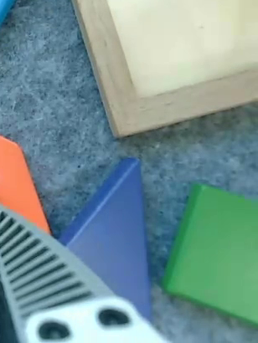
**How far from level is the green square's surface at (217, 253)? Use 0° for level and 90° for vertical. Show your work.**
Normal (right, down, forward): (0.17, -0.03, -0.99)
Up: (0.19, -0.01, -0.98)
Result: 2°

